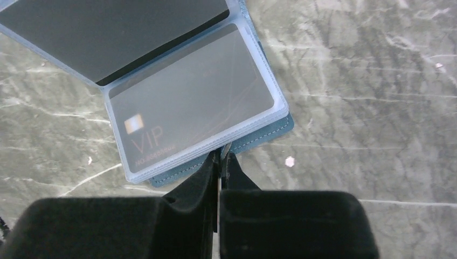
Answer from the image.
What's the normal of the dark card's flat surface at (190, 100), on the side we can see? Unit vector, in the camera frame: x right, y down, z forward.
x=-0.25, y=-0.12, z=-0.96

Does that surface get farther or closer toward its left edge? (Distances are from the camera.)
farther

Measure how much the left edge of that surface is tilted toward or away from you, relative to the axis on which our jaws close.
away by 13 degrees

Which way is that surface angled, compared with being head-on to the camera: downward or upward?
up

